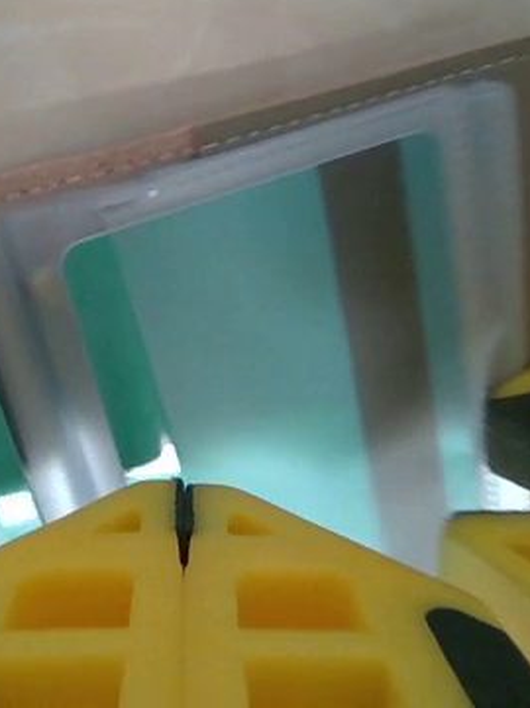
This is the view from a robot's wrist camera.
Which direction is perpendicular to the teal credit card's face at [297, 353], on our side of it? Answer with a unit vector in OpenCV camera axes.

x=0.38, y=0.35, z=-0.86

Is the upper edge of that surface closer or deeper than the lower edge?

Closer.

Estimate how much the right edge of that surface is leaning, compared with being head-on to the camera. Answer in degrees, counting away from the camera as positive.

26

